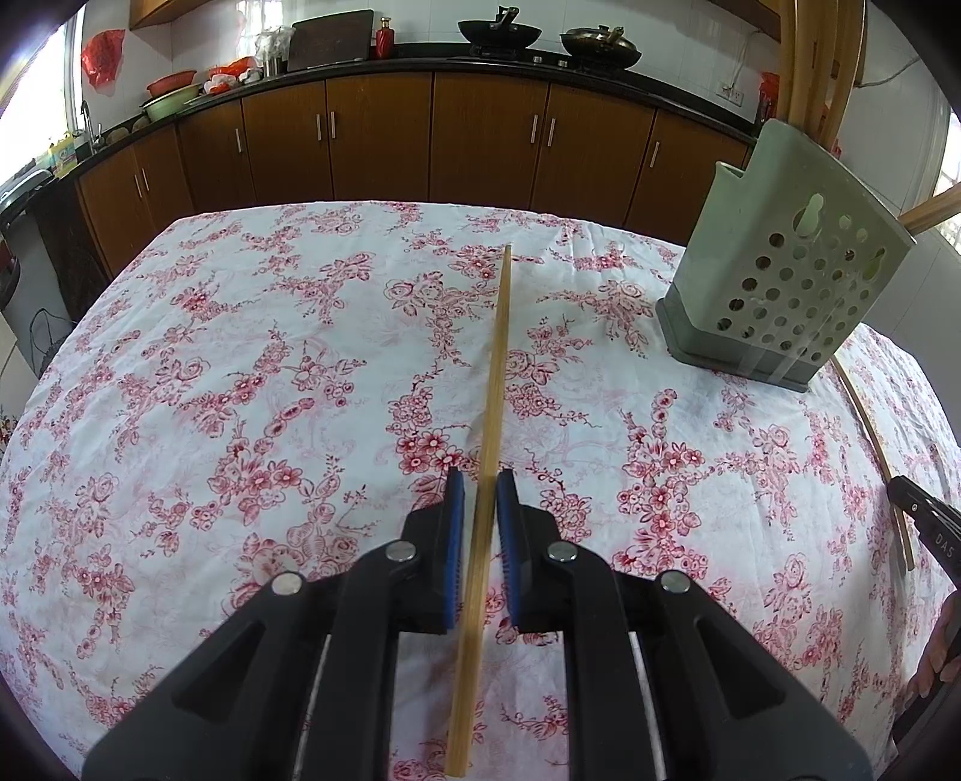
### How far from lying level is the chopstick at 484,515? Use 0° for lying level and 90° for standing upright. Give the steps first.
Ends: upper 507,244; lower 454,777
Axis, lower to upper (right, down, forward): (0.09, -0.77, 0.63)
Up: (0.10, -0.62, -0.77)
Result: 0°

